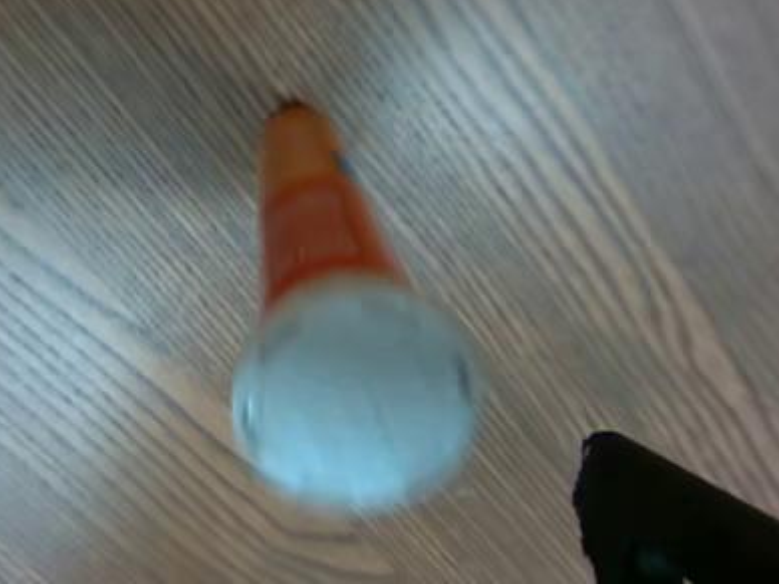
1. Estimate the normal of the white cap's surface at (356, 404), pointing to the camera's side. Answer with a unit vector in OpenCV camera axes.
[0.23, 0.37, -0.90]
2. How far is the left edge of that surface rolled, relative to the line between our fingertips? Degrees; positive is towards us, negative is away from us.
3
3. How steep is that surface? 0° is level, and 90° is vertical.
6 deg
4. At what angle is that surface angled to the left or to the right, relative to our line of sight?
right by 12 deg
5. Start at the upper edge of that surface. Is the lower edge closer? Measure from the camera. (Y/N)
N
